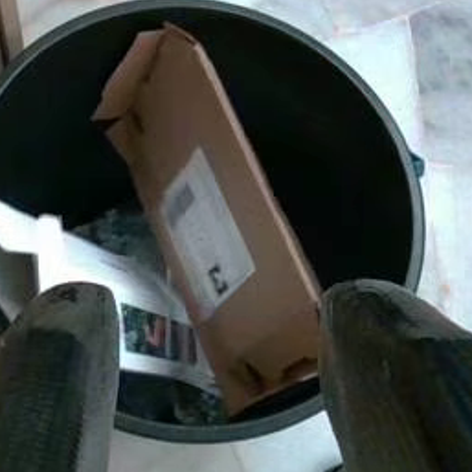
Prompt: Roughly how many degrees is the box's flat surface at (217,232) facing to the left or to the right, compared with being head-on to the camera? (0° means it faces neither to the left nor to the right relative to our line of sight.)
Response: 54° to the left

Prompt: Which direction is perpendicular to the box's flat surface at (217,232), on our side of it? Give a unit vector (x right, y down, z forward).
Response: (-0.77, 0.23, -0.59)

